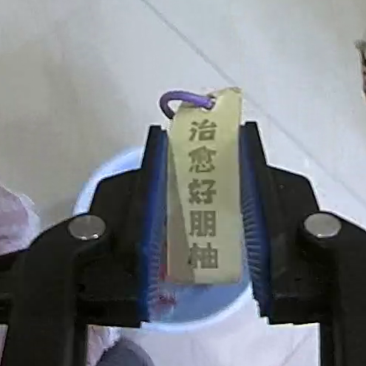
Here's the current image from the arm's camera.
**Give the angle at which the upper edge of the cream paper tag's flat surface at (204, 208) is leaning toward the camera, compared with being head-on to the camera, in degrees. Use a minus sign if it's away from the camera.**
0

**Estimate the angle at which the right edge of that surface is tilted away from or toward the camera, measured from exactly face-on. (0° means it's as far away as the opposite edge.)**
6 degrees toward.

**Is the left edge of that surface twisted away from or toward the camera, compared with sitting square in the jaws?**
Away.

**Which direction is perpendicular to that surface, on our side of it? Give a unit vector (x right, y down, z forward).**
[-0.16, -0.05, -0.99]

